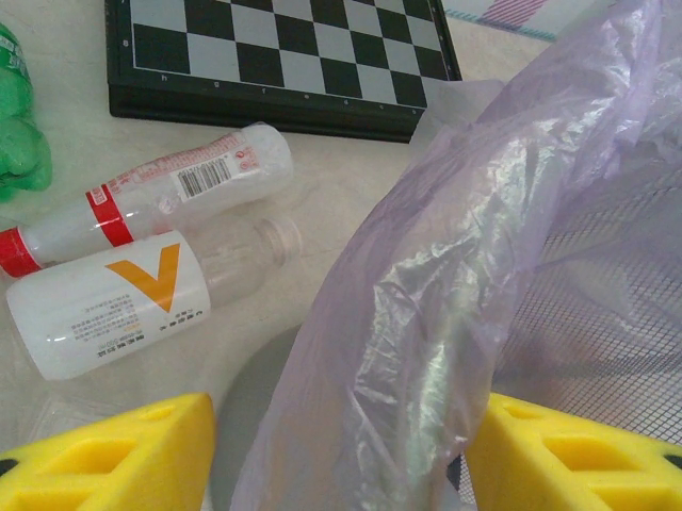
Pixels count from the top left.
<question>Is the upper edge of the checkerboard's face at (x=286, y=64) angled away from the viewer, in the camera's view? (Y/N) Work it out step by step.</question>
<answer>Normal (right, down, forward): (0.44, -0.26, -0.86)
Result: Y</answer>
